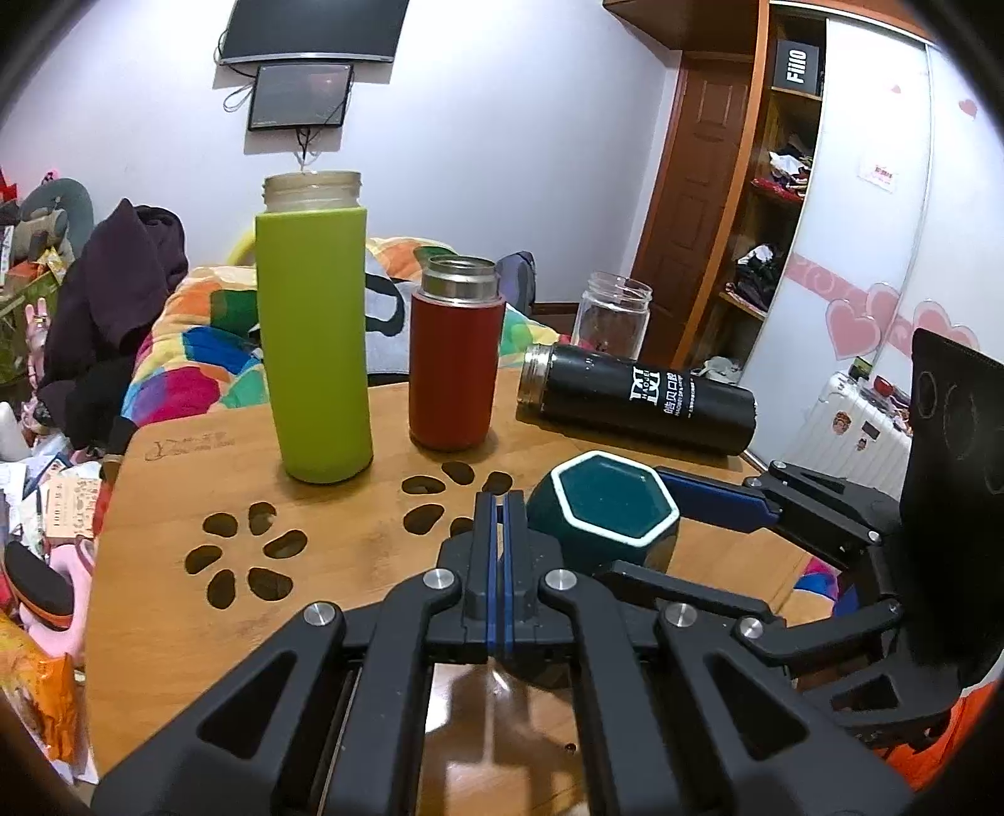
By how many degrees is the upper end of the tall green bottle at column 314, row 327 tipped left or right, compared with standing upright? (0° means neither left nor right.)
0°.
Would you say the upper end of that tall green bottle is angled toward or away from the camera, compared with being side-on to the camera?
Toward.
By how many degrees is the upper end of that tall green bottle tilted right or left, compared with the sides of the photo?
Left by 3°.
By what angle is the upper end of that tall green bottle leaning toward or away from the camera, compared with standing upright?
0°.
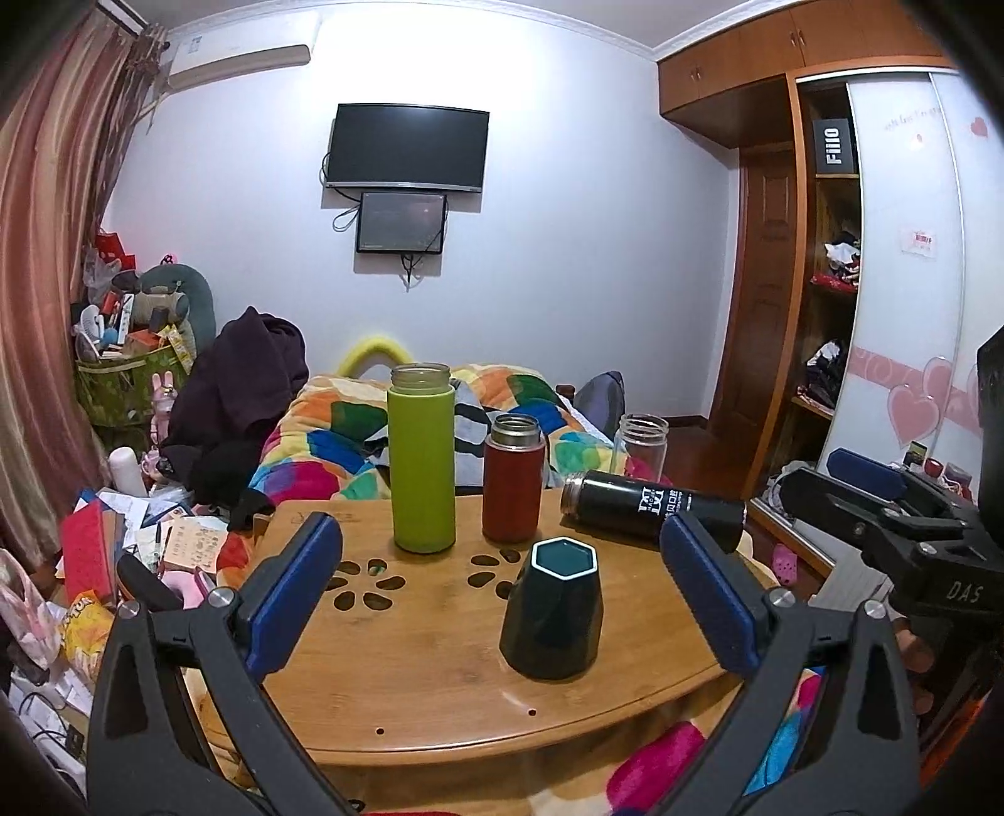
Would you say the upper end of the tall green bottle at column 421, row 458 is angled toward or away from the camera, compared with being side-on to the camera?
Toward.
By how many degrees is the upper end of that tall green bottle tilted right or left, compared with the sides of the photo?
Left by 2°.
